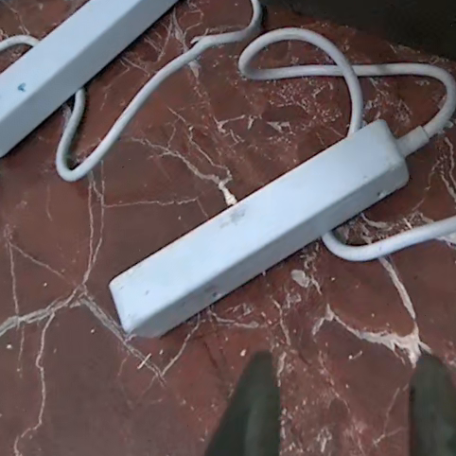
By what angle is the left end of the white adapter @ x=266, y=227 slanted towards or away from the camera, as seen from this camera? 8 degrees away
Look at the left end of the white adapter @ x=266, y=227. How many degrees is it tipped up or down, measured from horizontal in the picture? 33 degrees down
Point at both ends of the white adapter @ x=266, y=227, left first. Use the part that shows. x=119, y=321 and x=396, y=143
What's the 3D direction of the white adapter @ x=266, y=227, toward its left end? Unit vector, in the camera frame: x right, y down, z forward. (-0.86, 0.48, 0.18)
